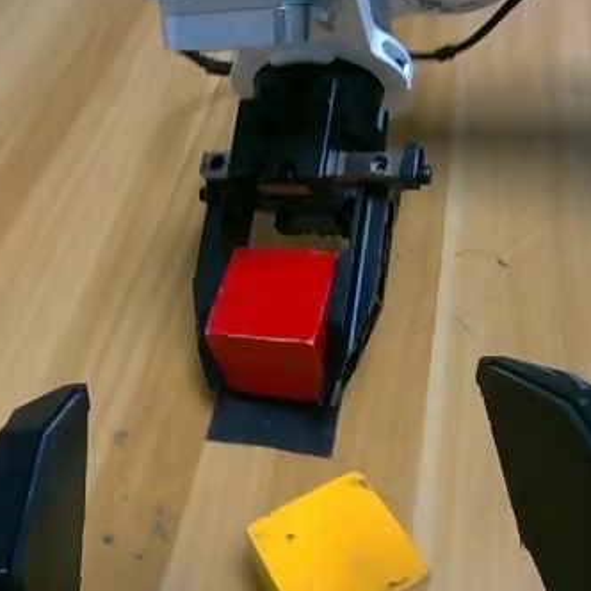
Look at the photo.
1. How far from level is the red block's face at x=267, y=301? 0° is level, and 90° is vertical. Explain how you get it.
Normal (right, down, forward): [-0.11, -0.62, -0.78]
Up: [-0.03, -0.67, -0.74]
Result: 6 degrees
